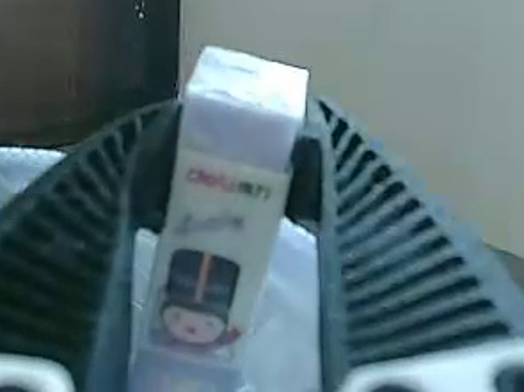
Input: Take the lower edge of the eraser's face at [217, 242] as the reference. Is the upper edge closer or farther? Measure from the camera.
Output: Closer.
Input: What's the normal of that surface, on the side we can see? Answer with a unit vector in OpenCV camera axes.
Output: [-0.06, 0.49, -0.87]
